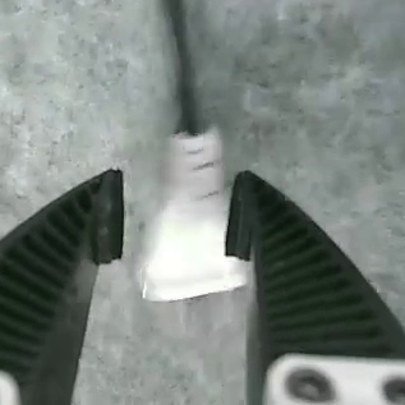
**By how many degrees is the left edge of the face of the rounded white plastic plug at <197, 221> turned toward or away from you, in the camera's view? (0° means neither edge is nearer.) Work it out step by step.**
Normal (right, down, forward): [-0.01, 0.43, -0.90]
Result: 1° away from me

